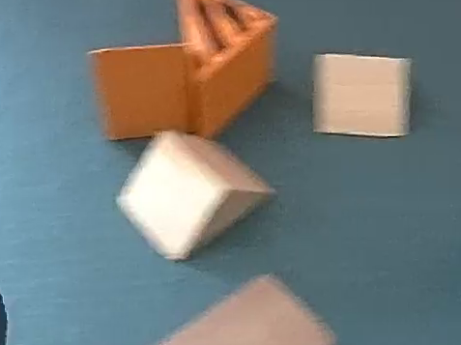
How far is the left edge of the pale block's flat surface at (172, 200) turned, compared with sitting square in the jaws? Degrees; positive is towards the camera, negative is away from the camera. -31
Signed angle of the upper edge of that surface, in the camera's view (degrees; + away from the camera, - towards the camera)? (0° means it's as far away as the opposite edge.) 2
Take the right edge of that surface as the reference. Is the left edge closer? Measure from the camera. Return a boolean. False
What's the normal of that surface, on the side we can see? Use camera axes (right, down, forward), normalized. x=-0.53, y=-0.07, z=-0.84
